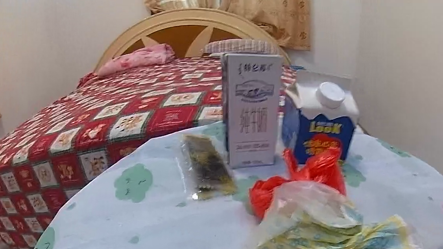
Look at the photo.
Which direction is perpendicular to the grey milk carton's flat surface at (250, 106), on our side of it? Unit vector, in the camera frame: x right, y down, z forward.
(0.16, 0.31, -0.94)
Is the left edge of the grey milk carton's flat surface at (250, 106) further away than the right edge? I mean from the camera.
no
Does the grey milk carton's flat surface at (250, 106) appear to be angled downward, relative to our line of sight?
yes
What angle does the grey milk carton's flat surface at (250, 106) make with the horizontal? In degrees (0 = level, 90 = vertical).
89 deg
